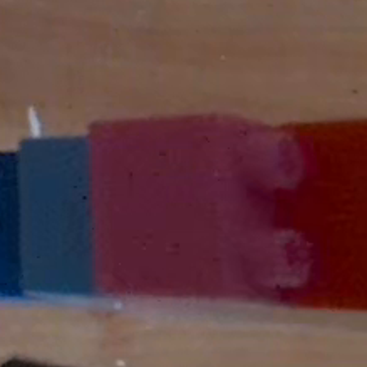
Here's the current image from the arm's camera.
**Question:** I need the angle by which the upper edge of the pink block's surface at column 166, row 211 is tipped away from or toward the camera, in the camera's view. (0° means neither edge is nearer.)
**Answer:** away from the camera by 1°

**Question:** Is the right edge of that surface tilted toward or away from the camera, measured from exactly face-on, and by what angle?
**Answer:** toward the camera by 27°

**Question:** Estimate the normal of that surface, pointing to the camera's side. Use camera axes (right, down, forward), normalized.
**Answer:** (-0.44, -0.03, -0.90)

